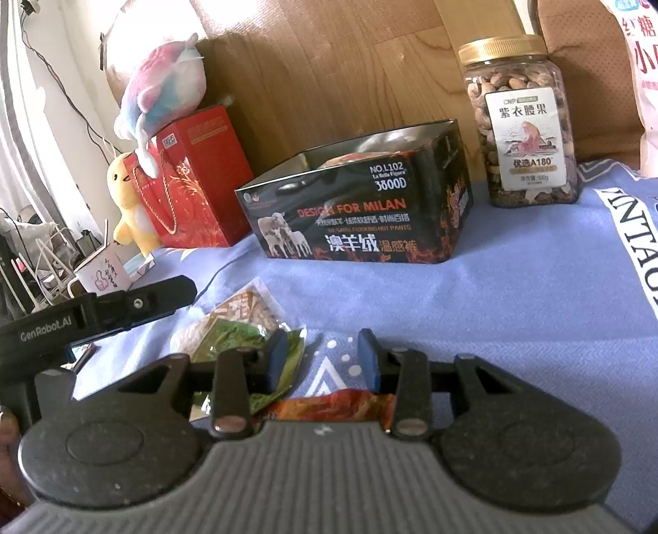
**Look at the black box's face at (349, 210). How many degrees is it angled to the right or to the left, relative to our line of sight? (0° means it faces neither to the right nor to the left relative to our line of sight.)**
33 degrees to the left.

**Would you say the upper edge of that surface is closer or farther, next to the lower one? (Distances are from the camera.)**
Closer.

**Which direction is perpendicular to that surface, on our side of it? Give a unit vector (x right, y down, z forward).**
x=-0.54, y=0.56, z=-0.63

